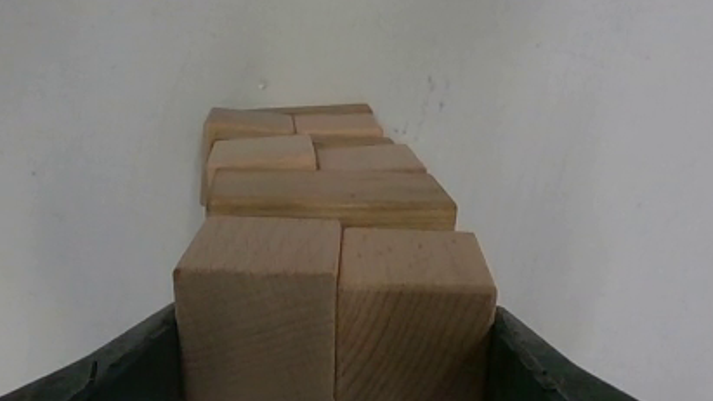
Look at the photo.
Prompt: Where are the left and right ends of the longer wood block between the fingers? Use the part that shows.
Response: (209, 191) and (456, 204)

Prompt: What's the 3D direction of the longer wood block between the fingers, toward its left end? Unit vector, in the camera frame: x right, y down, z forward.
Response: (-1.00, -0.05, -0.01)

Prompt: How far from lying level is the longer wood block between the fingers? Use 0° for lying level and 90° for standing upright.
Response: 7 degrees

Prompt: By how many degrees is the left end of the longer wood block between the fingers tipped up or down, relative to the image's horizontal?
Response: 3 degrees up

